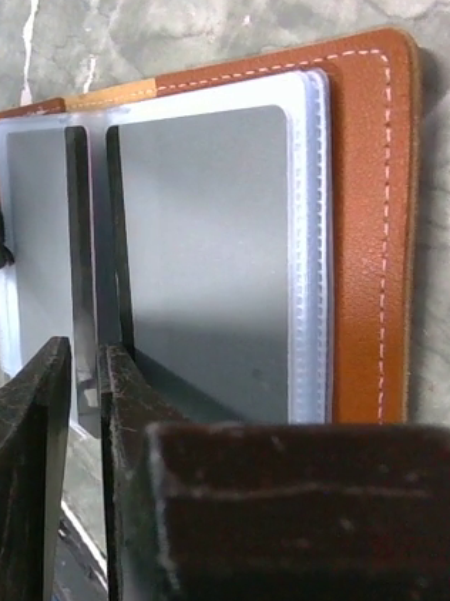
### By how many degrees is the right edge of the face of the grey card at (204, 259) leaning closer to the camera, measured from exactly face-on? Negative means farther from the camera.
44

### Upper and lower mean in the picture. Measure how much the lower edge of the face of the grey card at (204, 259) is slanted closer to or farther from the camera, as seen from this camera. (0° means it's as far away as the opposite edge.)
Farther from the camera by 13°

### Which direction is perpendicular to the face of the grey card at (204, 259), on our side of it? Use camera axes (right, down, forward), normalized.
(-0.66, 0.21, -0.72)

